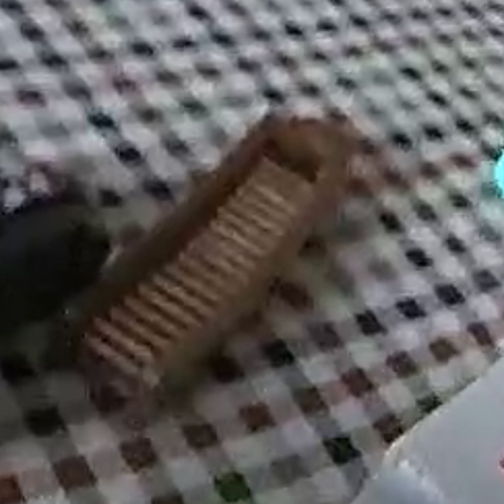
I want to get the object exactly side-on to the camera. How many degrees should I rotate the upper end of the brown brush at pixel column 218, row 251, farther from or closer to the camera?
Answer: turn it closer to the camera by 54 deg
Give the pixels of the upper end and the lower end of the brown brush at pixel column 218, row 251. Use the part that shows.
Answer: column 336, row 114 and column 94, row 381
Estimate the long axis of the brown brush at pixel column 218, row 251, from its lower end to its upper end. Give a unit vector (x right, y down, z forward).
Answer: [0.40, -0.44, 0.80]
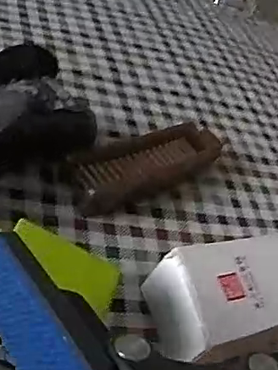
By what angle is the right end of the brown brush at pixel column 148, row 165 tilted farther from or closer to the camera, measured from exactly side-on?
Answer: farther from the camera by 47 deg
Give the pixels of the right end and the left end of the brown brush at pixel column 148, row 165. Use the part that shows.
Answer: column 224, row 136 and column 71, row 192
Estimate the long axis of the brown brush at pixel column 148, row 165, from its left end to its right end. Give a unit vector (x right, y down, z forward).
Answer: [0.68, -0.22, 0.69]
